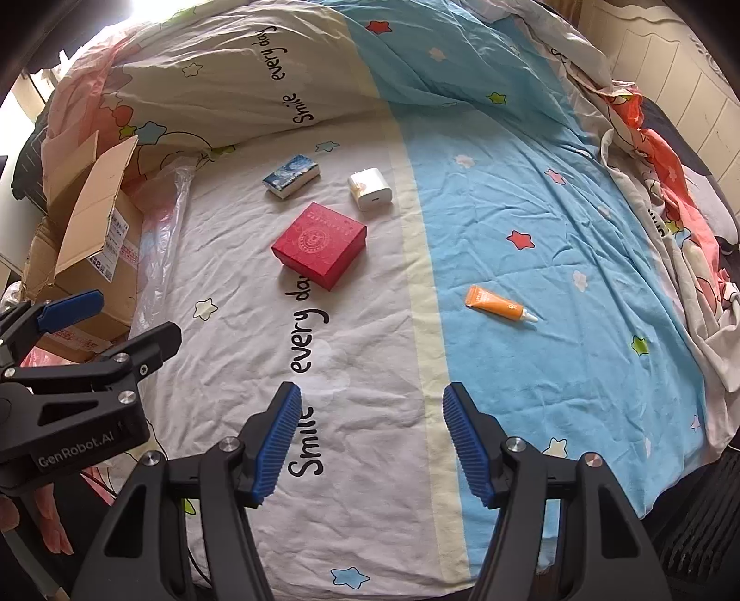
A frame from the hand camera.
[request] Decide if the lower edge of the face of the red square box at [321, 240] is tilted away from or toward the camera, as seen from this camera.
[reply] toward the camera
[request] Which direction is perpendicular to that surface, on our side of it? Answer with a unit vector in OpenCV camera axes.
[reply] [-0.03, -0.40, -0.92]
